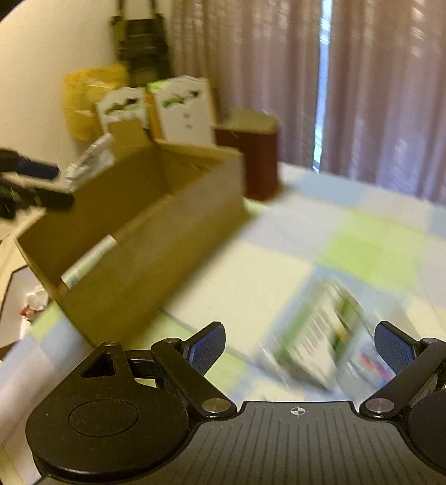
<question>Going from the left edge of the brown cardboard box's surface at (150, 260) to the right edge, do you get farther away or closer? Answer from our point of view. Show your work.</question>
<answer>Normal (right, down, forward): (0.80, 0.30, -0.52)
Result: farther away</answer>
